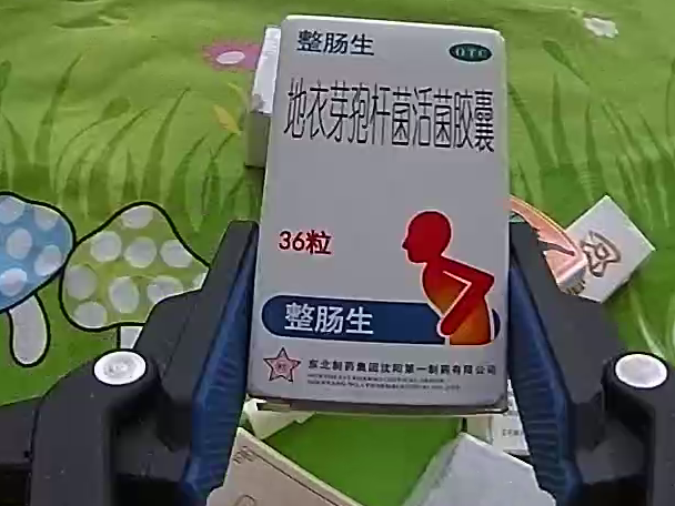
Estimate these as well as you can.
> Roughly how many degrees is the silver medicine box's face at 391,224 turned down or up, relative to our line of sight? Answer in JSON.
{"direction": "up", "degrees": 9}
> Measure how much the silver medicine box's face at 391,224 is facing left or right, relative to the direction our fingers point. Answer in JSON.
{"direction": "right", "degrees": 2}
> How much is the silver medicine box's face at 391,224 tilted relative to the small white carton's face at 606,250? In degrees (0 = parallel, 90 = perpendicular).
18°
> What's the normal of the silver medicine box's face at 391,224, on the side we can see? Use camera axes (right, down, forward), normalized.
(-0.01, -0.11, -0.99)
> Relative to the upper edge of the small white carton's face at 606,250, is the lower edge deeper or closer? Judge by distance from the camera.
closer
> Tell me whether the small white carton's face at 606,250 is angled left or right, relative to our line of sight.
right
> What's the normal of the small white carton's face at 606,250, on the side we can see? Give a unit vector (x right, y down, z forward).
(0.13, -0.39, -0.91)
